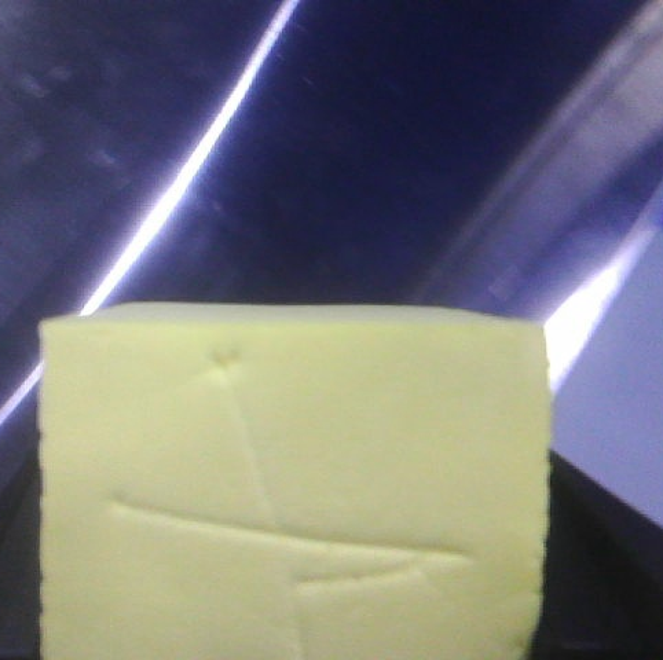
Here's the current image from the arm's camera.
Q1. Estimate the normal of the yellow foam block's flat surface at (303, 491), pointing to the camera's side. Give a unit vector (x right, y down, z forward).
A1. x=0.06, y=0.02, z=-1.00

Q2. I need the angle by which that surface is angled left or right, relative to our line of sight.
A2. right by 1°

